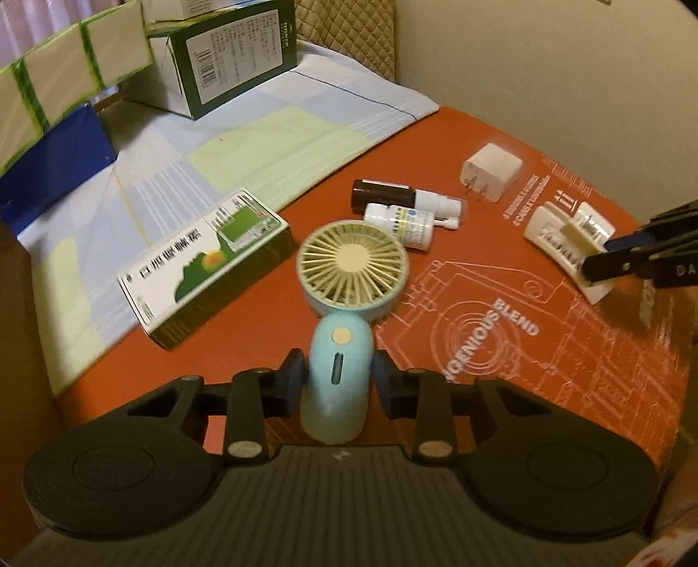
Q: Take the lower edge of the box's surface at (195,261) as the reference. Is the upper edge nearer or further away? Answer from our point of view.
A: Further away.
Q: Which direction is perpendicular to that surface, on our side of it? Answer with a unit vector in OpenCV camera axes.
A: x=0.05, y=-0.50, z=-0.86
